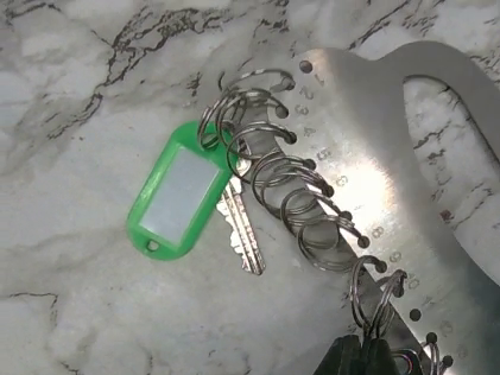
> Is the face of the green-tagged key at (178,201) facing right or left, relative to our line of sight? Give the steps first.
Normal (right, down, forward): [-0.10, -0.10, -0.99]
Result: Left.
